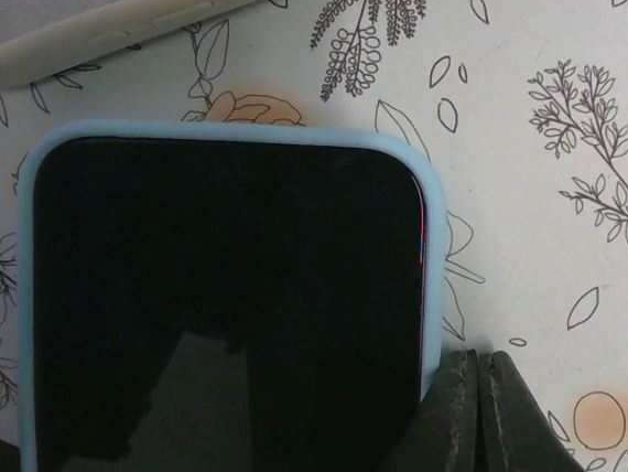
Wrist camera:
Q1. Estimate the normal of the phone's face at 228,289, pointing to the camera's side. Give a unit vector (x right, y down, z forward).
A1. x=-0.32, y=0.17, z=-0.93

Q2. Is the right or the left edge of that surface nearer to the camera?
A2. right

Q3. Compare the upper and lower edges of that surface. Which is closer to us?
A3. upper

